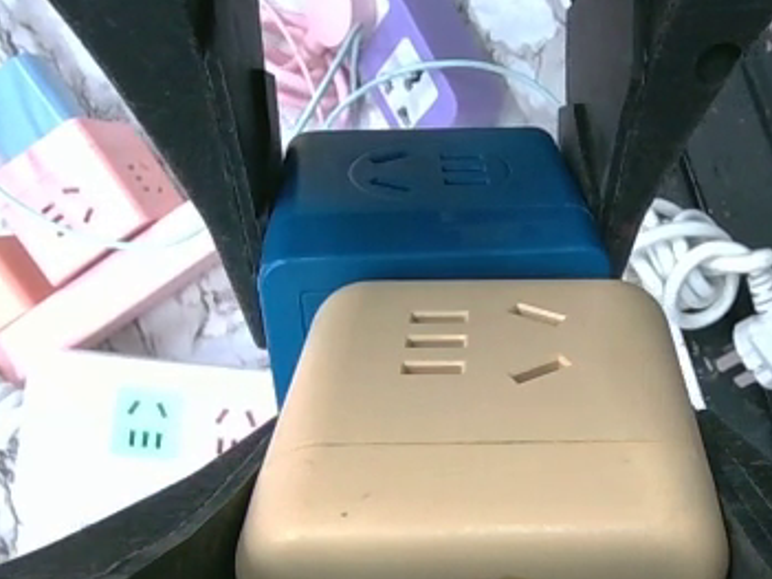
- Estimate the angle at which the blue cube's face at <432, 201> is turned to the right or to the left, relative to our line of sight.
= left by 4°
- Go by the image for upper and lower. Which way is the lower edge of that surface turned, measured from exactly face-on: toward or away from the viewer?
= toward
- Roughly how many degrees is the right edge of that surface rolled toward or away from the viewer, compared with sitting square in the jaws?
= away by 2°
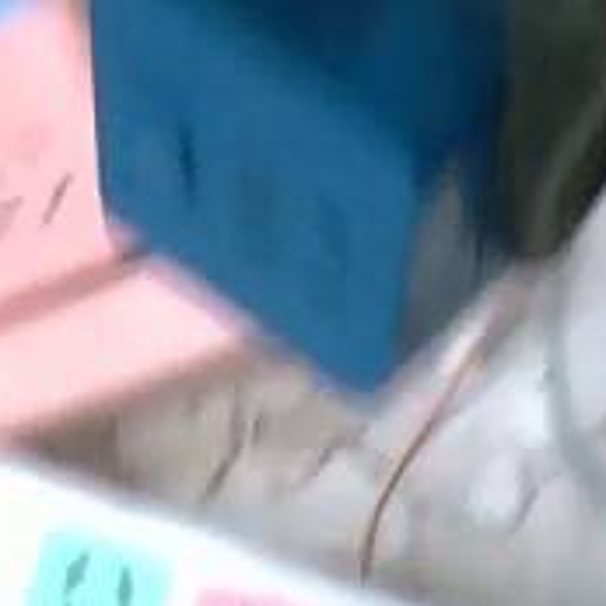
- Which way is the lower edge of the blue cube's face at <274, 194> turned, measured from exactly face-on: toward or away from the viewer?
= away
